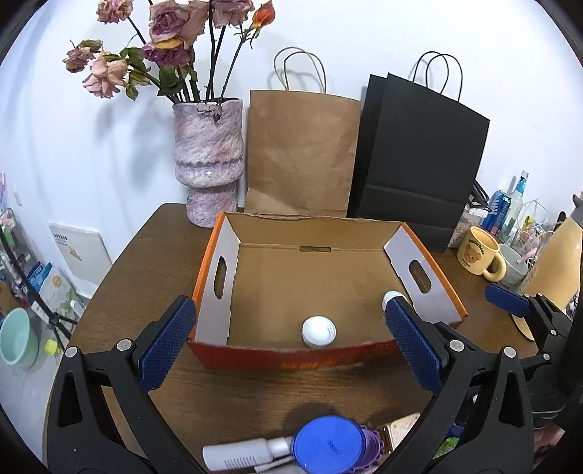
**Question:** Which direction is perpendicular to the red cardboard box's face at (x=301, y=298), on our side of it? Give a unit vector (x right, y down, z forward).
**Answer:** (0.12, -0.80, -0.59)

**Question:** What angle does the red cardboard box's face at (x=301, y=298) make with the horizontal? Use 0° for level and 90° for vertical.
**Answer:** 1 degree.

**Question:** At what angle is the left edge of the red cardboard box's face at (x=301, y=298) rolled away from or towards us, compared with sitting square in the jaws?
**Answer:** 6 degrees towards.

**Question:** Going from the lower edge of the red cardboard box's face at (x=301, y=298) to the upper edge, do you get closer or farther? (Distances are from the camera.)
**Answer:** Farther.

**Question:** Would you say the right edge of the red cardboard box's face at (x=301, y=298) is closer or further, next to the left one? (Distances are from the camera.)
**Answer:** Further.

